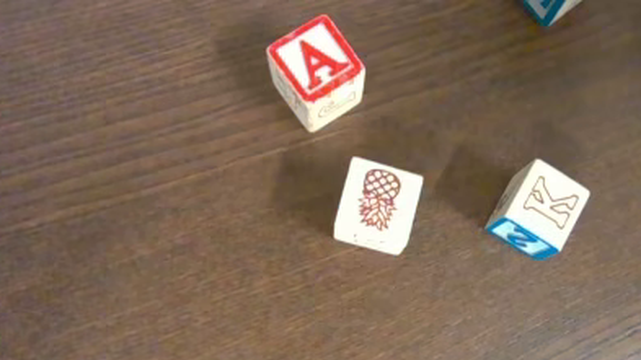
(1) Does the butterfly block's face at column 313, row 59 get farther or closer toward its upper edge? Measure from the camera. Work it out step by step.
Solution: Normal (right, down, forward): (-0.04, -0.28, -0.96)
Result: farther
